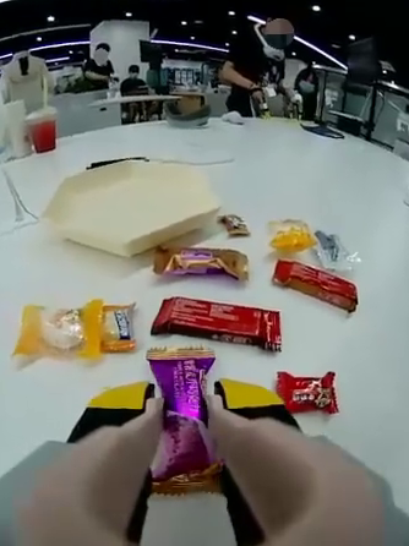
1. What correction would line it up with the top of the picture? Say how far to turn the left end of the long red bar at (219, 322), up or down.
turn it 10 deg down
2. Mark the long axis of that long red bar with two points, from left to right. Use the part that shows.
(154, 310) and (283, 332)
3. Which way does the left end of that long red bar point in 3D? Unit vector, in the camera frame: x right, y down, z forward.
[-0.98, -0.16, 0.06]
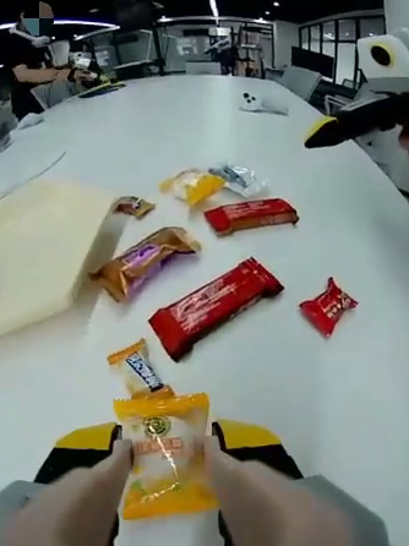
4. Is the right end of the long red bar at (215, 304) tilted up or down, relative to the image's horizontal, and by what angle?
34 deg up
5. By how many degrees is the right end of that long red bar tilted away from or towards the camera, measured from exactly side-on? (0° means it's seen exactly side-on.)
23 deg away from the camera
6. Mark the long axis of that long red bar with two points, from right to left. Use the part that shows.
(269, 266) and (159, 341)
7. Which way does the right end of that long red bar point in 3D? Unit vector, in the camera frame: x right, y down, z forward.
[0.78, -0.49, 0.39]
